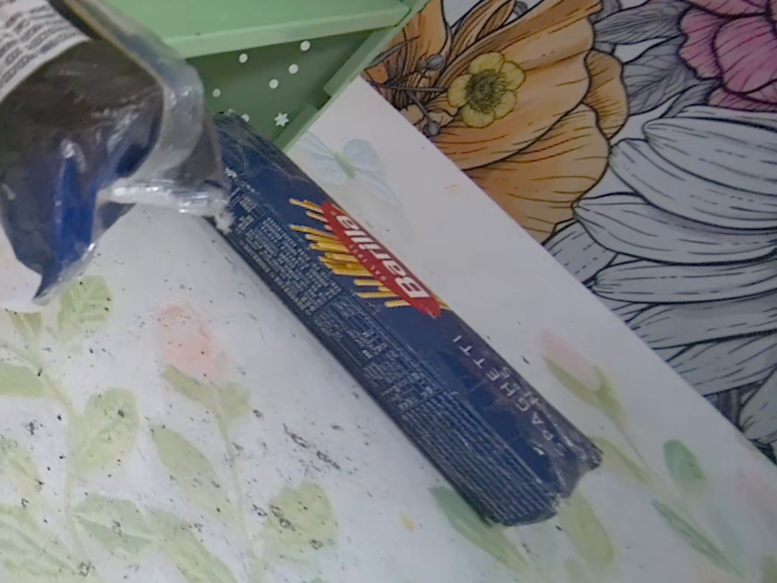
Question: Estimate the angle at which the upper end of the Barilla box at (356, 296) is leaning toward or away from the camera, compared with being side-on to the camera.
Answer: 3° away

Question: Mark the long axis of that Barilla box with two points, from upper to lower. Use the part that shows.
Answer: (200, 133) and (562, 511)

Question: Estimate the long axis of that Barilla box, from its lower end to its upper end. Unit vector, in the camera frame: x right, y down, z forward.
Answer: x=-0.63, y=-0.78, z=0.03

